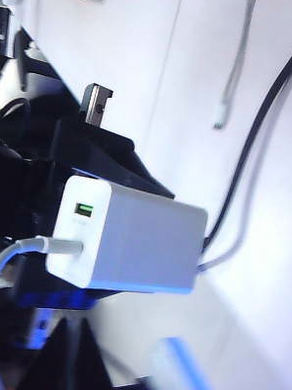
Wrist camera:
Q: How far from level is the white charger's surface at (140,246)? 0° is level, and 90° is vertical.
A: 73°
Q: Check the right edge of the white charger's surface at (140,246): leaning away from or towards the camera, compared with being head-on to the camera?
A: away
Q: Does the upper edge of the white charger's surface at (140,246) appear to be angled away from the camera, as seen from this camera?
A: no
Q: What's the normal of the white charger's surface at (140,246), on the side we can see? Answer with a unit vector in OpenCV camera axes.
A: [0.68, 0.16, -0.71]
